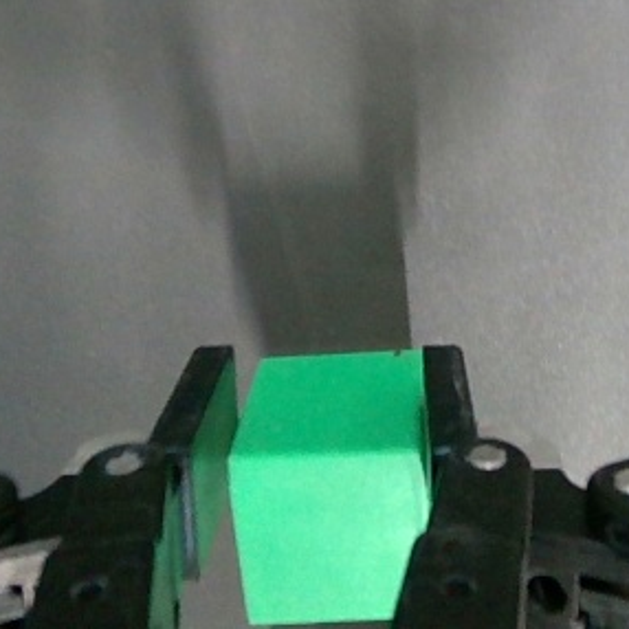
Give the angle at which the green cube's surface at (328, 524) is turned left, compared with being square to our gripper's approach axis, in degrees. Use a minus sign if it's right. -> 4
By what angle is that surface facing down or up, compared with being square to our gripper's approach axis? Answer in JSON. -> {"direction": "down", "degrees": 5}
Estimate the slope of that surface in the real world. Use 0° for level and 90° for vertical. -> 7 deg.
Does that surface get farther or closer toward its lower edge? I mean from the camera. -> Farther.
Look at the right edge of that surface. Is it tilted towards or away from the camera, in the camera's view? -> Towards.
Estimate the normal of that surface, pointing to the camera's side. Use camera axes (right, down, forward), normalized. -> (-0.14, 0.39, -0.91)
